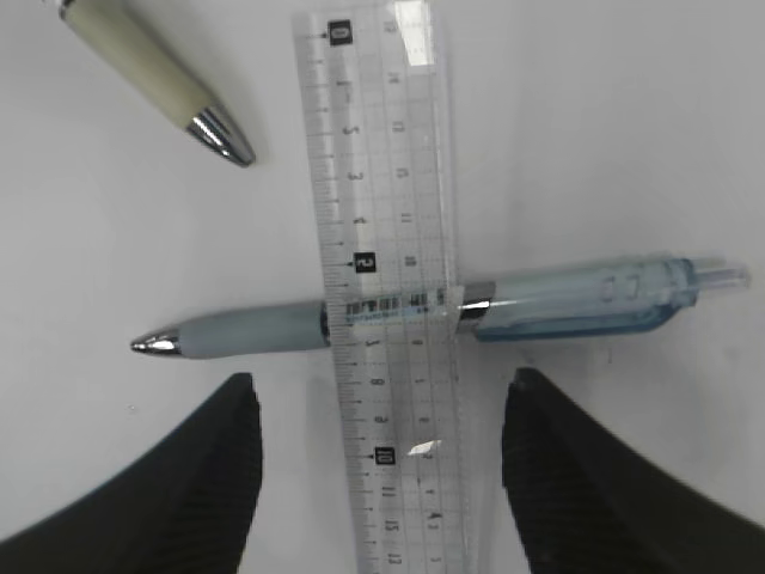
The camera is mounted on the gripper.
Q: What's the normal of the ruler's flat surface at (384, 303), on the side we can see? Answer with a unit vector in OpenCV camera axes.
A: [-0.08, 0.27, -0.96]
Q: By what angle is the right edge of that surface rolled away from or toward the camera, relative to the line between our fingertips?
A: 6 degrees toward the camera
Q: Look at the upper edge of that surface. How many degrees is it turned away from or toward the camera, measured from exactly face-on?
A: 17 degrees toward the camera
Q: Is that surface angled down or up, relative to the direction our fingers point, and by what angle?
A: 11 degrees up
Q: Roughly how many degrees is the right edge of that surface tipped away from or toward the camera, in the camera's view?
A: 5 degrees toward the camera
